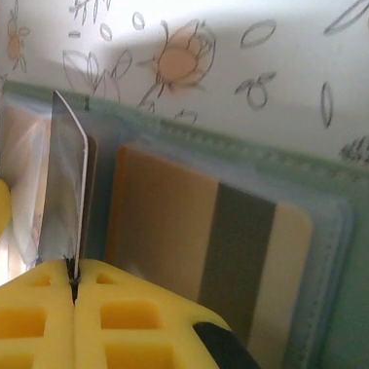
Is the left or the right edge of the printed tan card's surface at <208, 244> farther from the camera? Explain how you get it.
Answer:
Normal (right, down, forward): [-0.63, 0.09, -0.77]
Result: Left.
